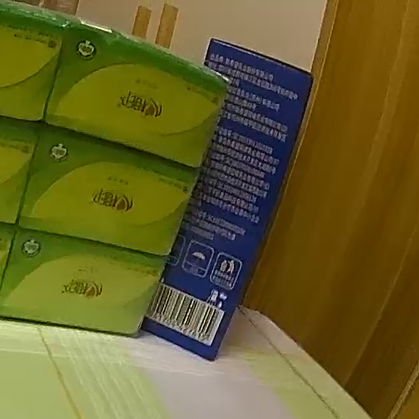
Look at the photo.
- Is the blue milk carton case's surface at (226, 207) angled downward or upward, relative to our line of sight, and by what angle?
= 5 deg down
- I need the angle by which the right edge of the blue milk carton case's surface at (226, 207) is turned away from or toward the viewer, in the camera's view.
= 2 deg toward
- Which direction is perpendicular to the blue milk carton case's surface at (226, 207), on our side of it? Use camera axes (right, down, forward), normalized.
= x=-0.07, y=0.09, z=-0.99
